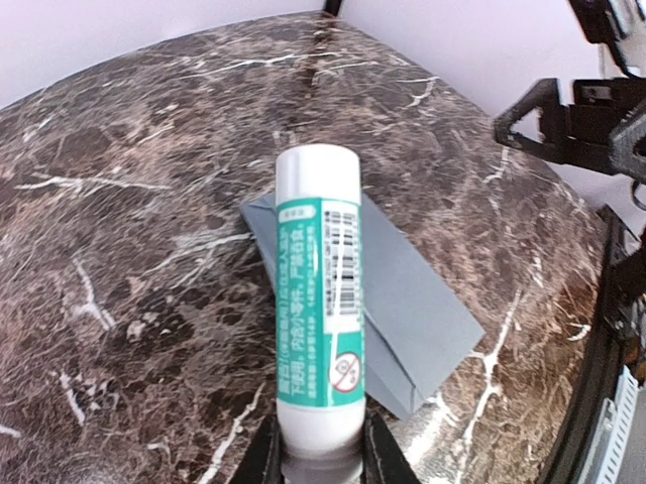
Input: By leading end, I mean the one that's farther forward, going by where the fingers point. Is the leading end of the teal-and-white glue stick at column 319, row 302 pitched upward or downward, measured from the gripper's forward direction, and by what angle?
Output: 57° upward.
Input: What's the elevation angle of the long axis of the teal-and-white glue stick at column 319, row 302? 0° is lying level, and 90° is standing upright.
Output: 23°.
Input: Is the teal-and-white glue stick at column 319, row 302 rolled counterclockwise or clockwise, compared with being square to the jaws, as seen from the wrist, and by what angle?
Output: 1° counterclockwise.
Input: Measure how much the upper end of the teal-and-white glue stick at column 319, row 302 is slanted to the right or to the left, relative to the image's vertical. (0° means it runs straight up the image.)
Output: 2° to the left.
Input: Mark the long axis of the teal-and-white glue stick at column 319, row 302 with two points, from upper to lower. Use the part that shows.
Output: column 314, row 144 and column 323, row 460
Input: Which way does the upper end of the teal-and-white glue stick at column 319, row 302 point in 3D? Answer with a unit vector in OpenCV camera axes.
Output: x=-0.03, y=-0.99, z=0.16
